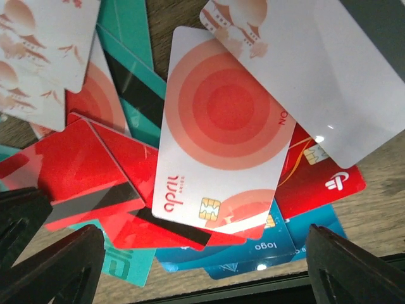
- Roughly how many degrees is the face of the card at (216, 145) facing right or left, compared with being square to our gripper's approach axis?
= left by 7 degrees
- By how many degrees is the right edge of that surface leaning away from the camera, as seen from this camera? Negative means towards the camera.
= -5
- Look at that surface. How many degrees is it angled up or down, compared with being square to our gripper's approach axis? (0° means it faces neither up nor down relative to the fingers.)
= down by 1 degree
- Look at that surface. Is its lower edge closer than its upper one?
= no
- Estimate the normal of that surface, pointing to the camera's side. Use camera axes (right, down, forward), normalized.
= [-0.13, 0.43, -0.89]
